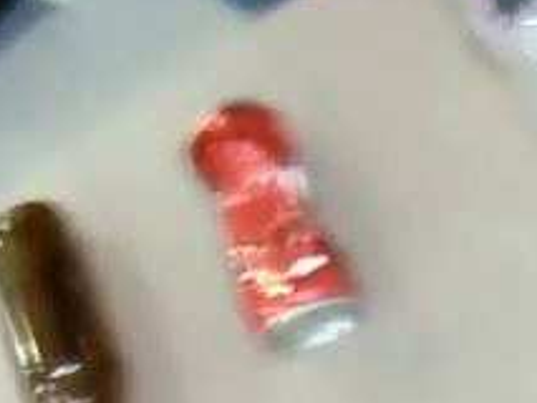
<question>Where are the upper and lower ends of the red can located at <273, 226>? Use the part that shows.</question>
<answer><227, 104> and <319, 346></answer>
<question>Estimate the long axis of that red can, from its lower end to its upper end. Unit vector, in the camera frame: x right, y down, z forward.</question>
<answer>x=-0.32, y=-0.83, z=0.46</answer>
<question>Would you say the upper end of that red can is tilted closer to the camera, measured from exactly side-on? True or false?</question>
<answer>False</answer>
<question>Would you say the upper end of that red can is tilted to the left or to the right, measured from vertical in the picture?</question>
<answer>To the left</answer>
